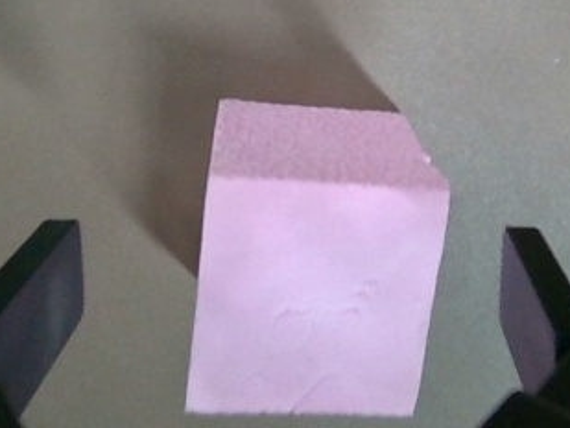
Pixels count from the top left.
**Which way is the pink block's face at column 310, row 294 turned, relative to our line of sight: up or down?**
down

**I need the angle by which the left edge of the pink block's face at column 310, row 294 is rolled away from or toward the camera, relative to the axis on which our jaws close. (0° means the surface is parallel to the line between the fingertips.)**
8° toward

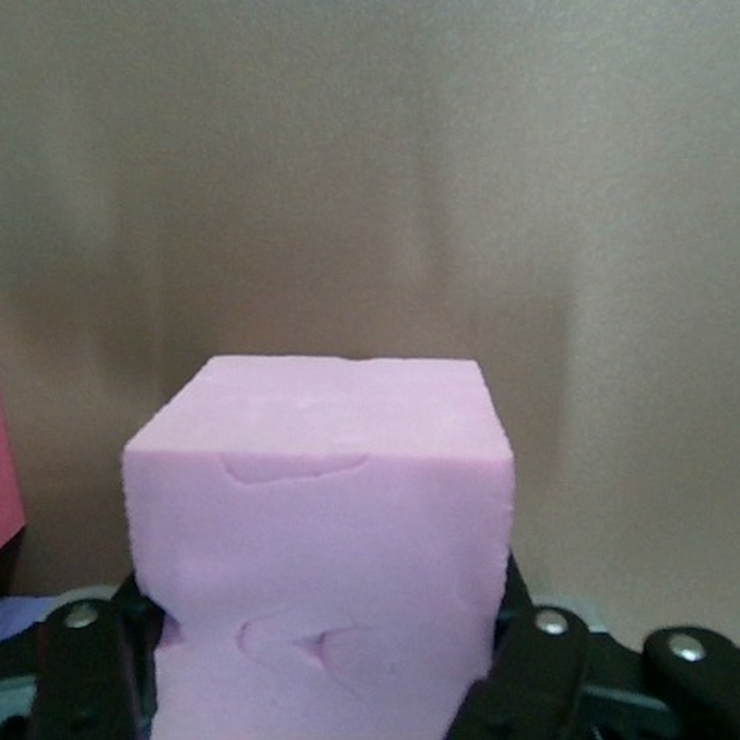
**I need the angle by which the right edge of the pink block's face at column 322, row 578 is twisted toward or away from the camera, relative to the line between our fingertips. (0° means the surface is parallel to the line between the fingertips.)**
3° toward

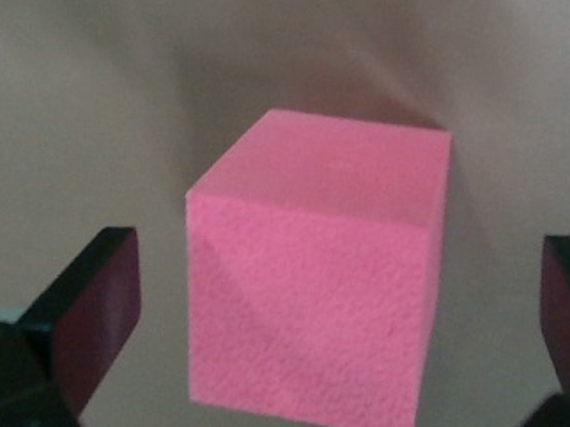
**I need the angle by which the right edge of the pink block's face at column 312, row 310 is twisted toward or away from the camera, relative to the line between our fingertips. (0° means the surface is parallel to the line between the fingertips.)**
10° toward

